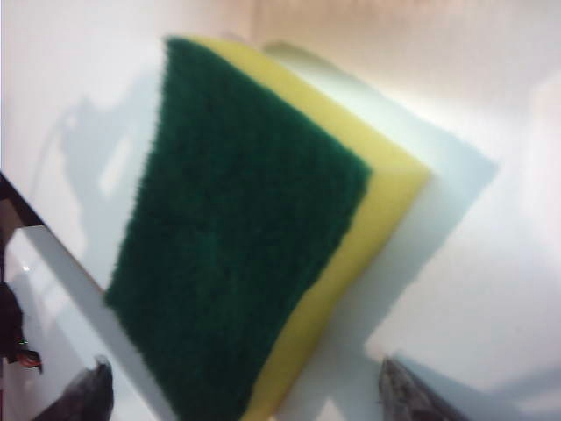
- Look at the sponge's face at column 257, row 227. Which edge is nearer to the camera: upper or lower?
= upper
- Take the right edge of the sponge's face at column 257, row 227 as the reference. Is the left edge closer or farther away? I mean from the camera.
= farther away
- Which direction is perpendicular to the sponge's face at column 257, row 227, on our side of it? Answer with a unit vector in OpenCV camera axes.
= (-0.69, 0.10, -0.71)
